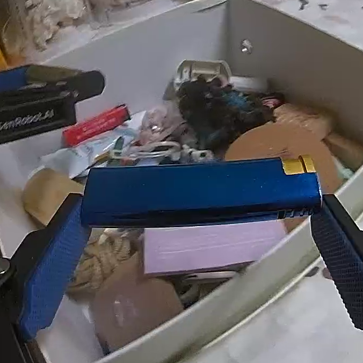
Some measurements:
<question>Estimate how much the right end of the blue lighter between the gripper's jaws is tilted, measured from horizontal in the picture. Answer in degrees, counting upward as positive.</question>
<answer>4</answer>
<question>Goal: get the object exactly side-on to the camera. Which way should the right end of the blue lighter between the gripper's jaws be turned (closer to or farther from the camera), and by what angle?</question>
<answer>Turn it 3° farther from the camera</answer>
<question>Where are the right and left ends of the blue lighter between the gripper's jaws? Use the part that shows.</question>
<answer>(x=321, y=184) and (x=79, y=200)</answer>
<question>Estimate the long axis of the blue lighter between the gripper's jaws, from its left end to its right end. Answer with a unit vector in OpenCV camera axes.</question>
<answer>[0.99, -0.06, -0.10]</answer>
